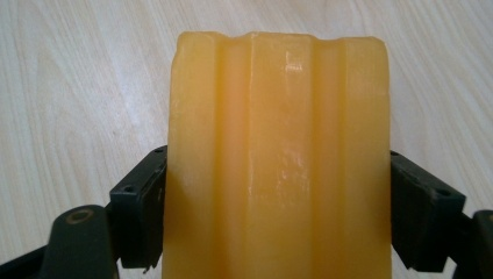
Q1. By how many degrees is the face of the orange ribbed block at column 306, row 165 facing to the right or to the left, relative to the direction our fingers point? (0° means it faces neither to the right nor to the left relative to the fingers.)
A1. 4° to the right

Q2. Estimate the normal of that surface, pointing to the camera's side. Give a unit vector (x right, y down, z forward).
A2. x=0.07, y=-0.03, z=-1.00

